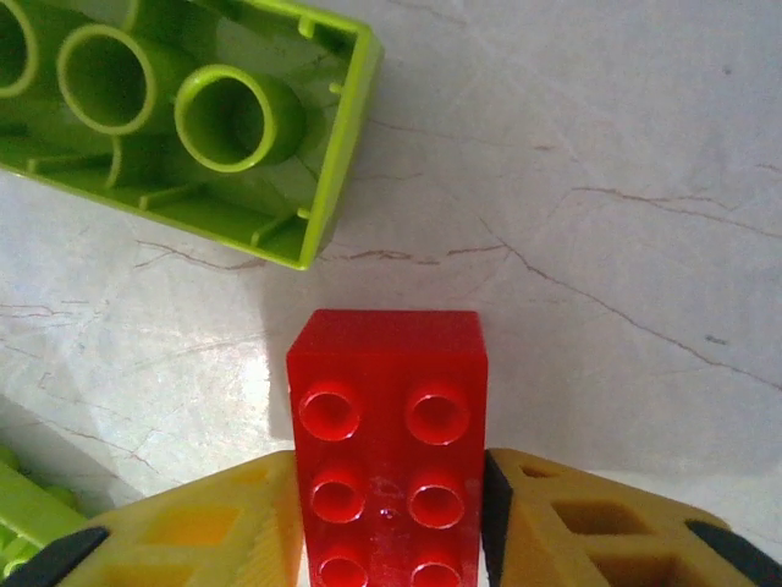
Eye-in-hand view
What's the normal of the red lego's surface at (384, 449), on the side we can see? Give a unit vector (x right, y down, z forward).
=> x=-0.04, y=0.29, z=-0.96
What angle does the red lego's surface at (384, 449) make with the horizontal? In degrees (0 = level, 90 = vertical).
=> 3 degrees
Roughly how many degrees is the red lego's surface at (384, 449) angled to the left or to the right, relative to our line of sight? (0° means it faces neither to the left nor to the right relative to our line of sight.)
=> left by 4 degrees
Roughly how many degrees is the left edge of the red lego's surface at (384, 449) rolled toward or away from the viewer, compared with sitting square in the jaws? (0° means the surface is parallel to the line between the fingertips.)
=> away by 3 degrees
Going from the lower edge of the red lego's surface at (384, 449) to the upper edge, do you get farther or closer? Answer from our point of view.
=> closer
